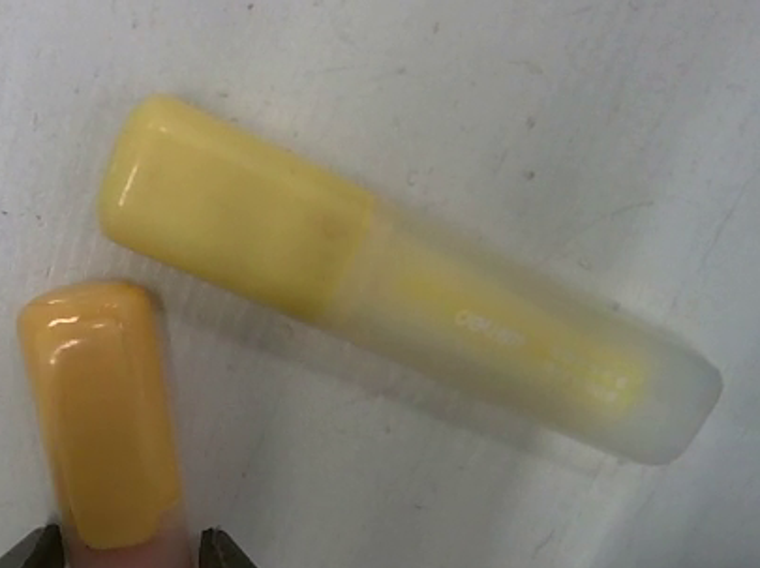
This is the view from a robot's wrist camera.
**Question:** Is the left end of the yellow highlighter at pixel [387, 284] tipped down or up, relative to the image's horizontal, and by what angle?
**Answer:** up by 24 degrees

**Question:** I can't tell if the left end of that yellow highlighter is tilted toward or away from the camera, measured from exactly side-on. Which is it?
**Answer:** toward the camera

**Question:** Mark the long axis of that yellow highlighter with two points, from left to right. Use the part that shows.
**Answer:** [110, 160] and [700, 427]

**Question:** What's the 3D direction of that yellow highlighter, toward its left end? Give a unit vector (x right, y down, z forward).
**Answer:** (-0.83, -0.40, -0.38)

